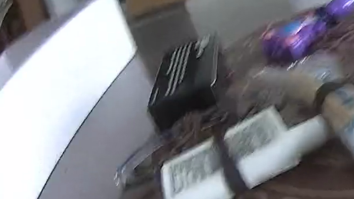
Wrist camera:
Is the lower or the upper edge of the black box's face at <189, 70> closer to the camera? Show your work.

Normal (right, down, forward): (-0.43, -0.79, -0.43)
Result: Lower

